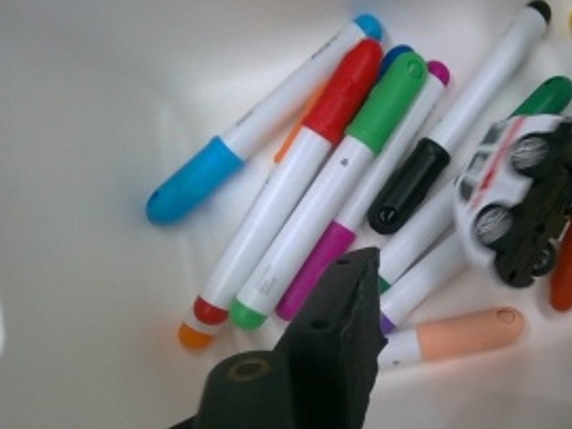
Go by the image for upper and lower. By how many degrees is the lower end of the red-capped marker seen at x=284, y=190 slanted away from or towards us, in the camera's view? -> 3 degrees away from us
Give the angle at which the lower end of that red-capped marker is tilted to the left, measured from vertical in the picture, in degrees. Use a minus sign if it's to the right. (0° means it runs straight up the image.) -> 32
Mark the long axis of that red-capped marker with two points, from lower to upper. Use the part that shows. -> x=187, y=345 and x=376, y=42
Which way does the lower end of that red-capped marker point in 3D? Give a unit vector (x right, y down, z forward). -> (-0.51, 0.85, 0.09)
